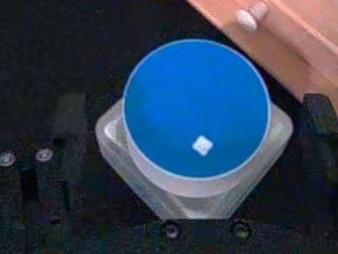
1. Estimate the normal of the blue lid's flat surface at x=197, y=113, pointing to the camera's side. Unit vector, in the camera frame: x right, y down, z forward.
x=-0.04, y=-0.37, z=-0.93
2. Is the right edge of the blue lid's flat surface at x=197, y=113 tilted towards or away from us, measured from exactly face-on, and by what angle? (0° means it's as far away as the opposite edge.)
0°
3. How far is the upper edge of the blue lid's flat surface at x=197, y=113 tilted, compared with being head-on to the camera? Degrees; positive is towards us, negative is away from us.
-23
